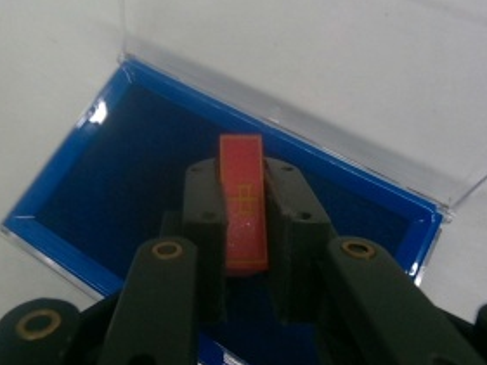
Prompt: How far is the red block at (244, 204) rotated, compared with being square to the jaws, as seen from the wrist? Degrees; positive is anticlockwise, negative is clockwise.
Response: 1

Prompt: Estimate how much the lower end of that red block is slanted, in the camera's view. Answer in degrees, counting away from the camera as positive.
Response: -18

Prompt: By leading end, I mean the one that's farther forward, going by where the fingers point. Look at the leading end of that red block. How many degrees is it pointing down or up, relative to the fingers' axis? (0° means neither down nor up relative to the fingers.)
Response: up by 49°

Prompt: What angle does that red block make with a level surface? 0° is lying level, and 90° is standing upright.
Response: 4°

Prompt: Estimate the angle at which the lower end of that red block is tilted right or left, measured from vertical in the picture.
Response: right by 3°

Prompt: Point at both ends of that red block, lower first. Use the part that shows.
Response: (248, 275) and (240, 134)

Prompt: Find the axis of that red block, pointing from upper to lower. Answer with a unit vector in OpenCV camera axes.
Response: (0.05, 0.93, -0.36)

